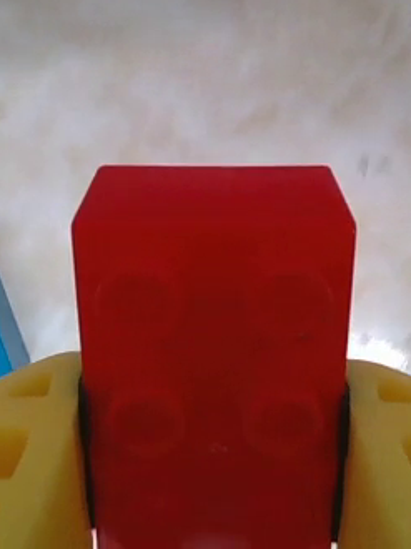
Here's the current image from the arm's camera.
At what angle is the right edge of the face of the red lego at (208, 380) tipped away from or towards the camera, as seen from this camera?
Away by 2°.
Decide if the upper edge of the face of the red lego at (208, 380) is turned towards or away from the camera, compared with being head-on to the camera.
Towards.
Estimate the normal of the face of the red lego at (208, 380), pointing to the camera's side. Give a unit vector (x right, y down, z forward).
x=0.02, y=0.37, z=-0.93
